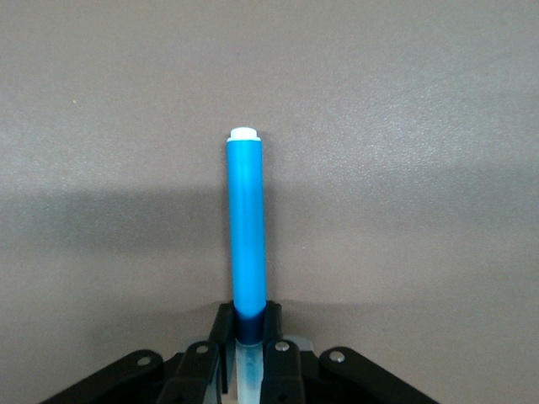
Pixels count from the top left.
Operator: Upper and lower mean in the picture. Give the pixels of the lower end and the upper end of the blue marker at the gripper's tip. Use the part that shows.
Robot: (252, 344) and (242, 127)
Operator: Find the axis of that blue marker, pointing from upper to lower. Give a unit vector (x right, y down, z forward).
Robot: (0.04, 0.99, 0.11)
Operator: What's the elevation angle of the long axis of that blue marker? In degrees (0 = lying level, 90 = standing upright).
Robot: 2 degrees.
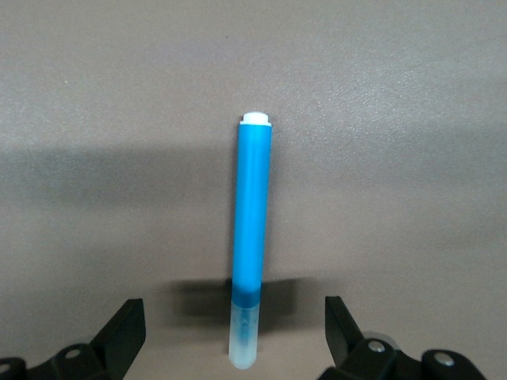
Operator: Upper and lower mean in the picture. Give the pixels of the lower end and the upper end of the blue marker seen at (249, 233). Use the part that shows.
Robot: (242, 368) and (255, 112)
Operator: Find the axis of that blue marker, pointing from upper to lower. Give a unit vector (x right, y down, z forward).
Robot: (-0.05, 0.98, 0.17)
